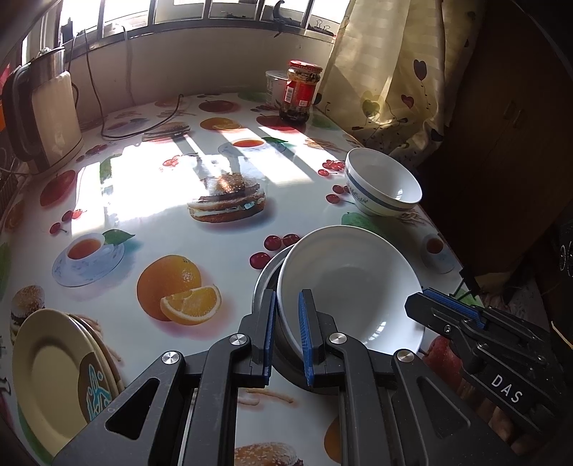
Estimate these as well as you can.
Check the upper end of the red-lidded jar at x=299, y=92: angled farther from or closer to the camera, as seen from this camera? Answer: closer to the camera
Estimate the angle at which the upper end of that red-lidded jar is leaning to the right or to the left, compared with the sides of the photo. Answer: to the right by 13°
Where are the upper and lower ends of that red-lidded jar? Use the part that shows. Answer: x=306, y=62 and x=292, y=123
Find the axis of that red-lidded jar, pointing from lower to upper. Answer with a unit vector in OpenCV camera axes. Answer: [0.18, -0.63, -0.76]
